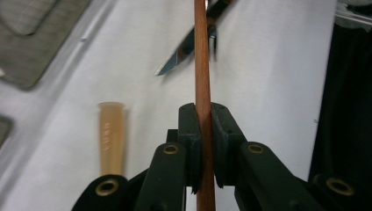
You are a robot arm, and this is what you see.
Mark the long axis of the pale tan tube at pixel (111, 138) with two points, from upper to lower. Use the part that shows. (110, 102) and (112, 175)
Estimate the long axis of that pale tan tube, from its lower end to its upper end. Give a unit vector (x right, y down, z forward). x=-0.07, y=-0.99, z=0.13
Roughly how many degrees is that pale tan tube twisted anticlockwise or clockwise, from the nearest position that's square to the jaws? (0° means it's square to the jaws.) 4° anticlockwise
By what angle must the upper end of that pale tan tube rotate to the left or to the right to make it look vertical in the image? Turn it 1° right
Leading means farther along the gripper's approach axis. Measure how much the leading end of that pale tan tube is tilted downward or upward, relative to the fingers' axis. 65° up
